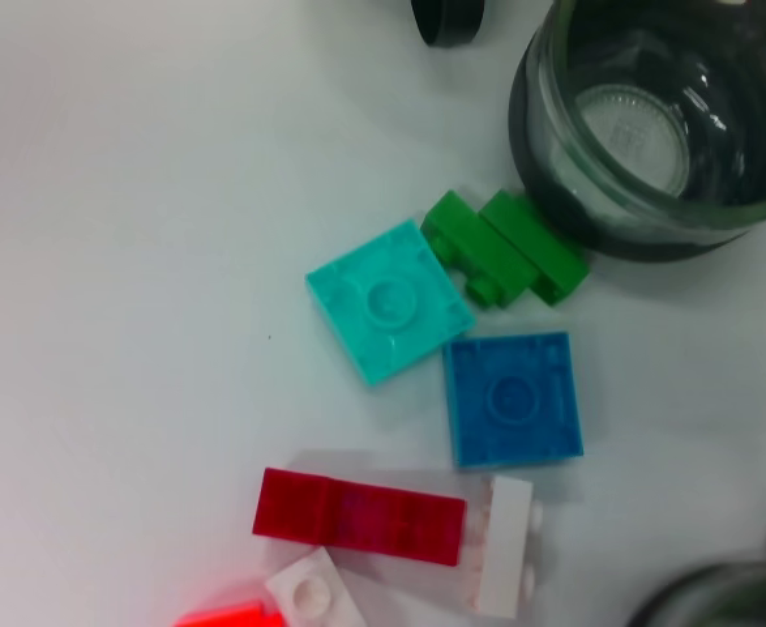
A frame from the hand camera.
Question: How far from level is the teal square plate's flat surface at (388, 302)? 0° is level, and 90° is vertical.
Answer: 4 deg

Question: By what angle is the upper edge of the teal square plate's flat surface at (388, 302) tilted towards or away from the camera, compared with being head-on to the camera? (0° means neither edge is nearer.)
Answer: Away by 10 deg

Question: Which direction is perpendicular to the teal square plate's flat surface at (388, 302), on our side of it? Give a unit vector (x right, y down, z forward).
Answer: x=0.06, y=-0.17, z=-0.98

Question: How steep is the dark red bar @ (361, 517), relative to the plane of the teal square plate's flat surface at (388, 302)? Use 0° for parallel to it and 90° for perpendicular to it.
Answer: 2 deg

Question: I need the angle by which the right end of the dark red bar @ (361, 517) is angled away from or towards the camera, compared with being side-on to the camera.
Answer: Away by 5 deg

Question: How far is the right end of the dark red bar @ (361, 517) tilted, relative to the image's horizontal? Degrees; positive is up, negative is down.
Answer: -11

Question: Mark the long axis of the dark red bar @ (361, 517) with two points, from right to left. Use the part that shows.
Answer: (464, 537) and (258, 497)

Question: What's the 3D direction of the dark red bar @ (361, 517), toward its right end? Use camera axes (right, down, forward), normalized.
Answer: x=0.97, y=0.22, z=0.05

